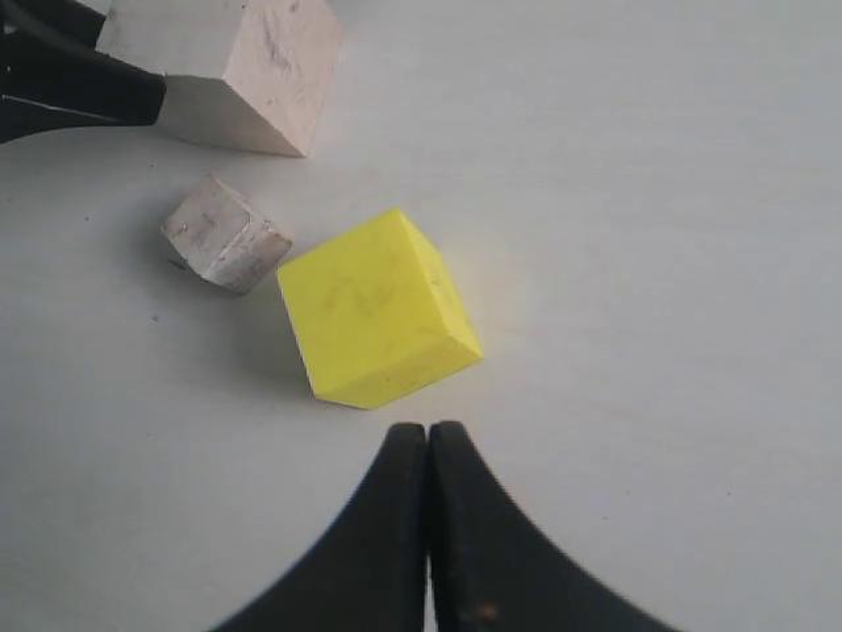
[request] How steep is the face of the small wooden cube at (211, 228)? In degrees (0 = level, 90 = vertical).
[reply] 2 deg.
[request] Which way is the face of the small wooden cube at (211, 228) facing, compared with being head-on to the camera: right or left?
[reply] Left.
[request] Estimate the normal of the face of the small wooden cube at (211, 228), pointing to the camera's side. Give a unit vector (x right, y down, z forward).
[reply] (-0.33, -0.20, -0.93)
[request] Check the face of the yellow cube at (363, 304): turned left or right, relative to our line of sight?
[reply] Left.
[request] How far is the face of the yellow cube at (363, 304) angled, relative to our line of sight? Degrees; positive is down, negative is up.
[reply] -15
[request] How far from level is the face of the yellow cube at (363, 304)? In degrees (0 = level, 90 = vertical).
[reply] 1 deg.
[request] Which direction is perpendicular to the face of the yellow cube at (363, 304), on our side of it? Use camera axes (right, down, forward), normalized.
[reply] (-0.29, -0.22, -0.93)
